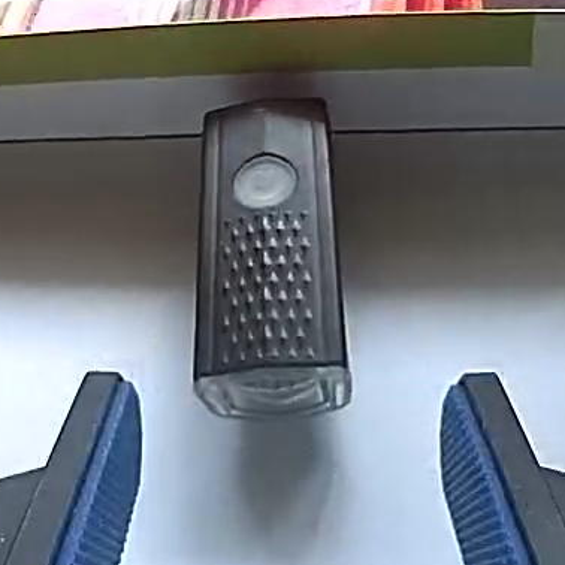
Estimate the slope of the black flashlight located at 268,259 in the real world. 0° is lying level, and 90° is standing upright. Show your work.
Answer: Ends: upper 264,101; lower 272,417
Axis, lower to upper (right, down, forward): [-0.03, -0.83, 0.55]
Up: [-0.14, -0.55, -0.82]
Result: 1 degree
